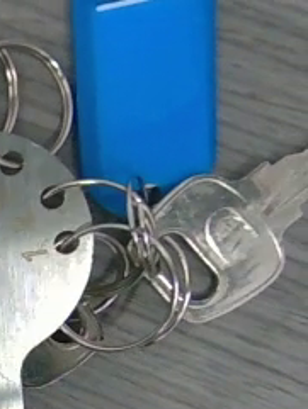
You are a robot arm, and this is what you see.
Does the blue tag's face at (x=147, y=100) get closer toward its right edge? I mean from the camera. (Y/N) N
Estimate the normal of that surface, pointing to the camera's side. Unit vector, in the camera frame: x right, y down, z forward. [0.28, -0.02, -0.96]
